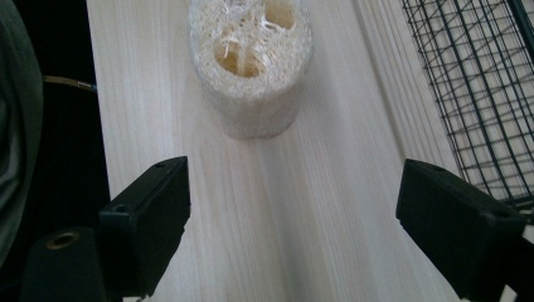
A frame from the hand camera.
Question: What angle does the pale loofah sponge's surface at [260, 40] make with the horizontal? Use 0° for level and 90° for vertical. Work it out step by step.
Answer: Normal (right, down, forward): (0.15, -0.04, -0.99)
Up: (0.00, -0.18, -0.98)
Result: 12°

